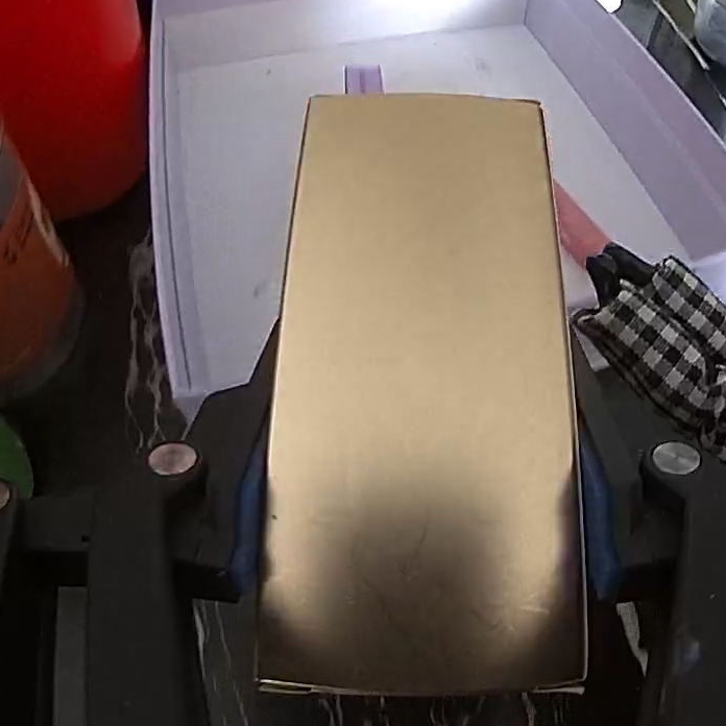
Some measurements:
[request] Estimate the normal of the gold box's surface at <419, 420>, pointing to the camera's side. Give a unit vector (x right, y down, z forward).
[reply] x=-0.05, y=-0.28, z=-0.96
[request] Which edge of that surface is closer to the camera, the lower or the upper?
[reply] lower
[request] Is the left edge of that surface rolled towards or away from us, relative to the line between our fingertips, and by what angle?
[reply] 1° towards
